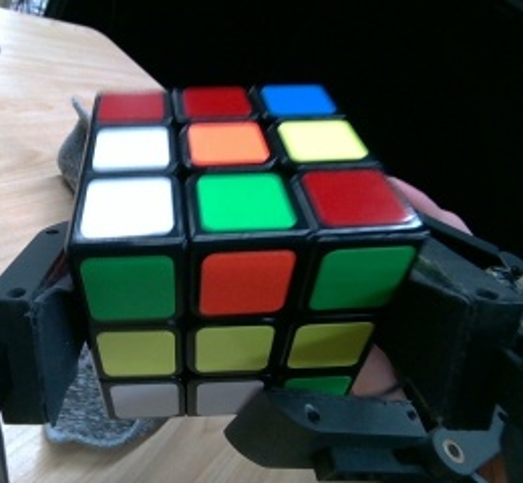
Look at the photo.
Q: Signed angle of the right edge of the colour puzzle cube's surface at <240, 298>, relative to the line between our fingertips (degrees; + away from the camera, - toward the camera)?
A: 1
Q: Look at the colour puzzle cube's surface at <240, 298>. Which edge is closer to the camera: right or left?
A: Left.
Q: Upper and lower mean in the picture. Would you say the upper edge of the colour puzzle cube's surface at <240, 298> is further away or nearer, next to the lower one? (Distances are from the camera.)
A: Nearer.
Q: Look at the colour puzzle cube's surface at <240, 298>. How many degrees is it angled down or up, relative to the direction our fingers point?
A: Down by 19 deg.
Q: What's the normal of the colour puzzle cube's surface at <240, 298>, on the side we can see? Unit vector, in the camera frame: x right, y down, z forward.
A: [0.16, 0.60, -0.78]
